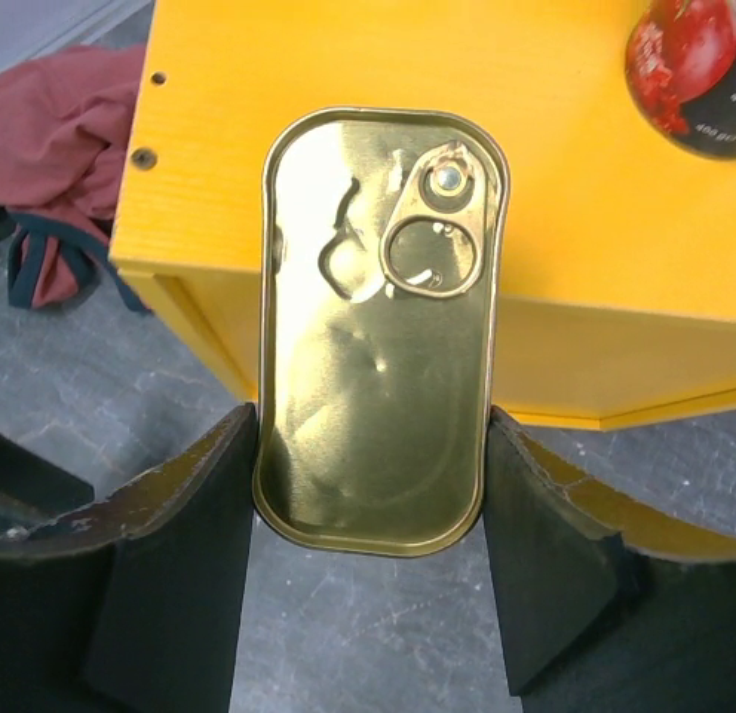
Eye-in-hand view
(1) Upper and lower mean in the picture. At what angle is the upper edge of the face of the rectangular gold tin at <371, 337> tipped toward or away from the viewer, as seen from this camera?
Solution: 1° toward the viewer
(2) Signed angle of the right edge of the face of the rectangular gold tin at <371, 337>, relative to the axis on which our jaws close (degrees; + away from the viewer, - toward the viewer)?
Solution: -2
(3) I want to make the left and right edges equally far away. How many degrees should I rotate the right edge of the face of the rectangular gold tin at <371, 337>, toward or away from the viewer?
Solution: turn it 2° away from the viewer
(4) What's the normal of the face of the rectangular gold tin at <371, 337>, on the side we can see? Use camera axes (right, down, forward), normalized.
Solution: [-0.05, 0.06, -1.00]
